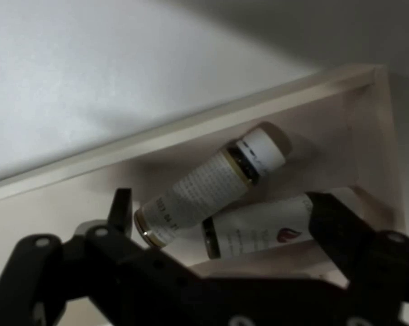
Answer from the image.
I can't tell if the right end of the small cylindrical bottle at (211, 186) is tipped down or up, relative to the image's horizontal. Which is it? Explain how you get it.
Ends: right (286, 135); left (140, 234)
Result: Up
